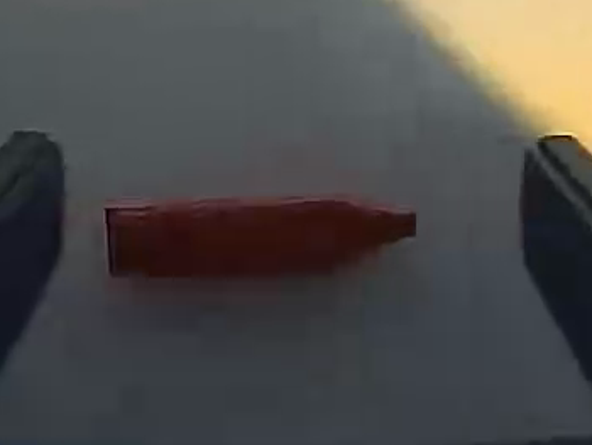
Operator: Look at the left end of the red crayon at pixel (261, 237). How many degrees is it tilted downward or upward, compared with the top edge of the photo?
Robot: 3° down.
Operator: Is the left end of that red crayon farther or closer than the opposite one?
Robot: Closer.
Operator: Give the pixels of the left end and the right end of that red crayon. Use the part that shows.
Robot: (107, 244) and (415, 225)
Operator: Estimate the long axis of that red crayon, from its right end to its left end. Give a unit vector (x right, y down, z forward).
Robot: (-0.98, 0.06, -0.17)
